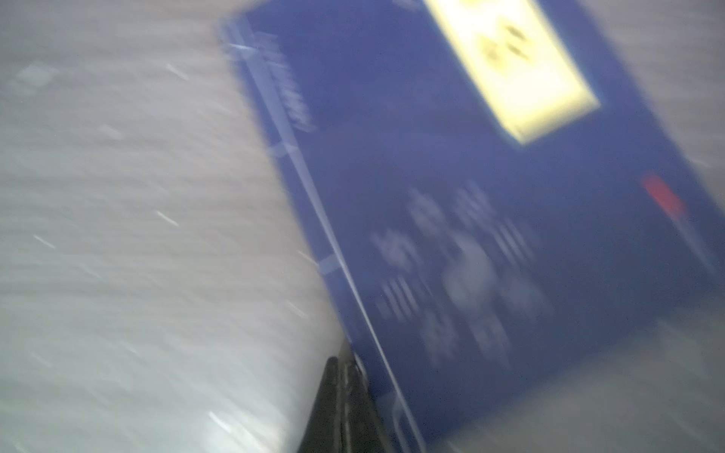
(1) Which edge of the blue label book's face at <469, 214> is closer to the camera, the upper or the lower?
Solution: the lower edge
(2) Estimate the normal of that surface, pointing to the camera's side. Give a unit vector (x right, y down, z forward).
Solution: x=-0.02, y=-0.14, z=-0.99
